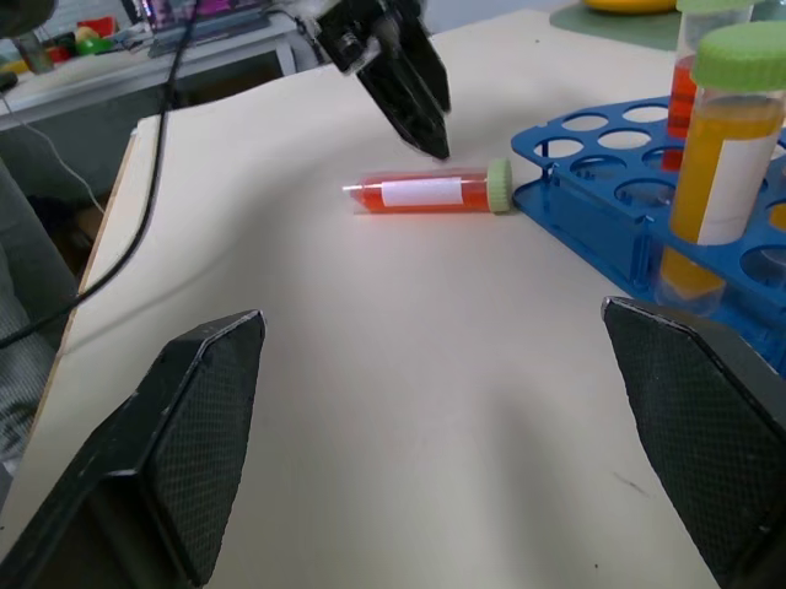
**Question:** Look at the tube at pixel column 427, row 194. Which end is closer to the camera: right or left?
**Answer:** Right

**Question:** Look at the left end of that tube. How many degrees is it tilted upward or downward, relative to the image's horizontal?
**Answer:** Down by 2 deg

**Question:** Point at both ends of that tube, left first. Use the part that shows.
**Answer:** column 343, row 196 and column 512, row 191

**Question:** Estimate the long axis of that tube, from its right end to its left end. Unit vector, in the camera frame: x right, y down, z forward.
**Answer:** (-0.95, -0.04, 0.32)

